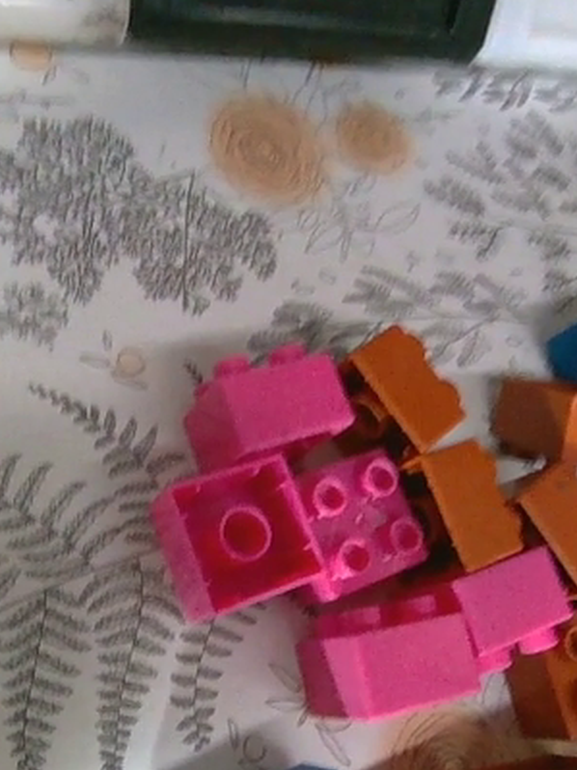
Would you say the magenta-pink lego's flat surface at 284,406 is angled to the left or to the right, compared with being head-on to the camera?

to the right

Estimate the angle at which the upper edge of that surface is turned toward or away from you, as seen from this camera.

21° away from me

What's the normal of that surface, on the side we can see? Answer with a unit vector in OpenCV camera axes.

(0.41, -0.36, -0.84)

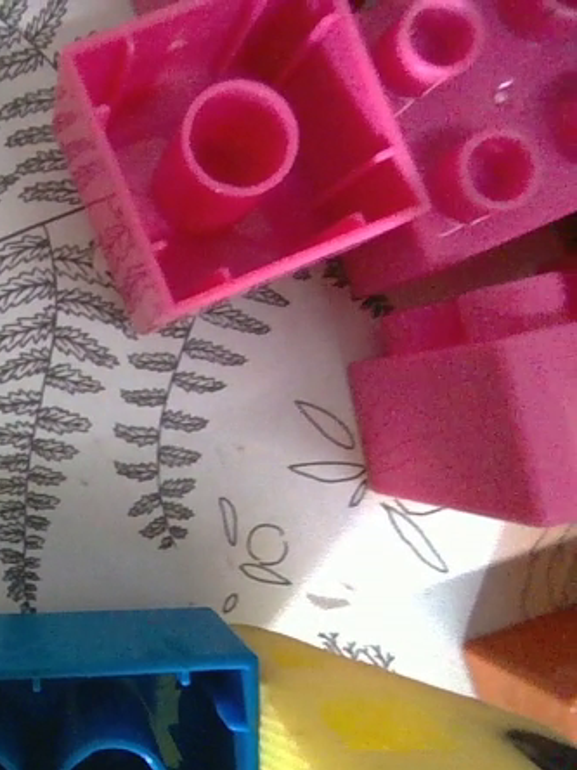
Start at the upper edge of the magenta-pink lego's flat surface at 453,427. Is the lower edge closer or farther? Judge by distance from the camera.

farther

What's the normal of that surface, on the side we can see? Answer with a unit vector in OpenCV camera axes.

(-0.88, 0.23, -0.42)

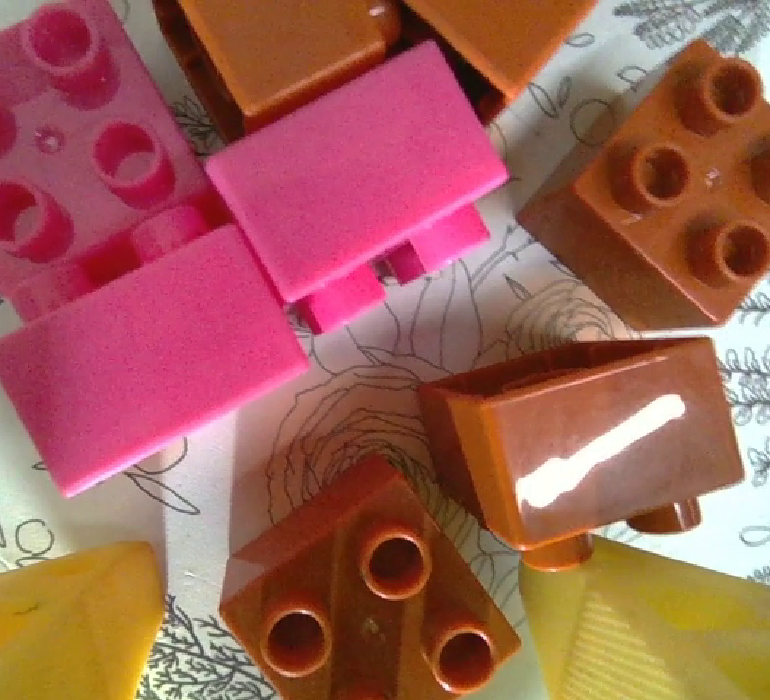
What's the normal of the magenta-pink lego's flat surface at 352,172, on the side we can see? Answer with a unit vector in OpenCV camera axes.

(0.20, -0.02, -0.98)

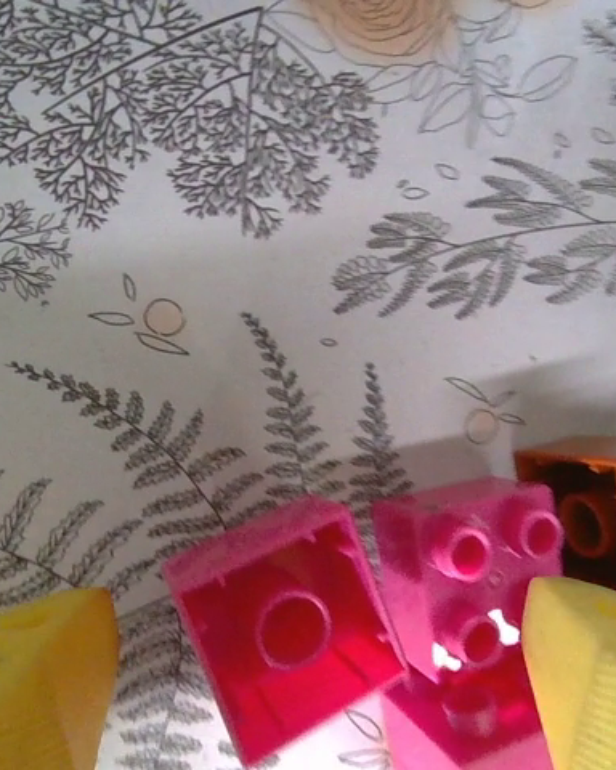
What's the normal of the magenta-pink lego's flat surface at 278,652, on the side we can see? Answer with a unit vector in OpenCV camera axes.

(0.29, -0.11, -0.95)

